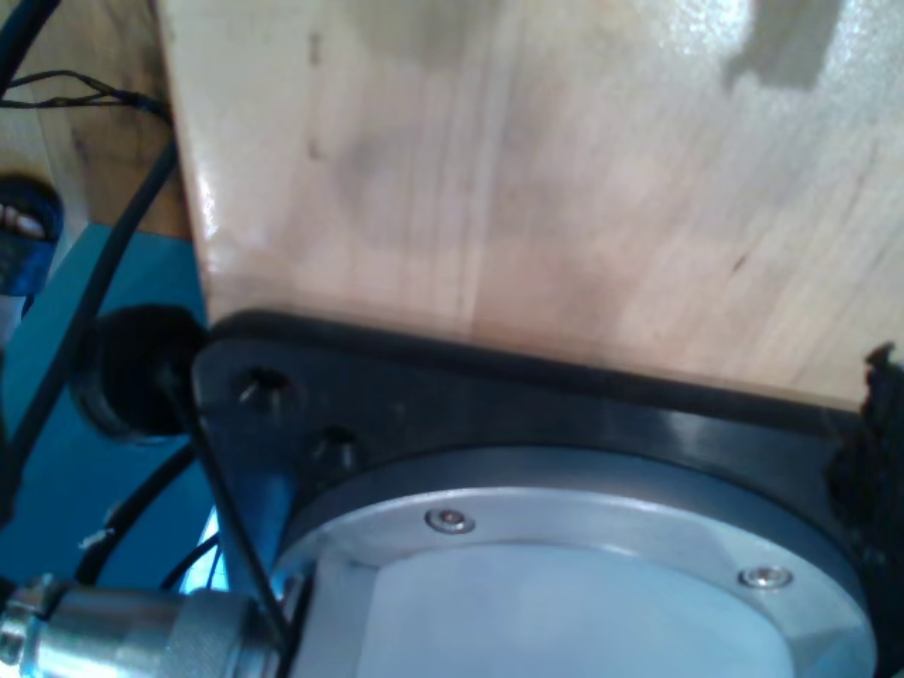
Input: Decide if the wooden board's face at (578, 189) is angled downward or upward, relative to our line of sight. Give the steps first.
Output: Normal (right, down, forward): (-0.12, 0.73, -0.68)
Result: downward
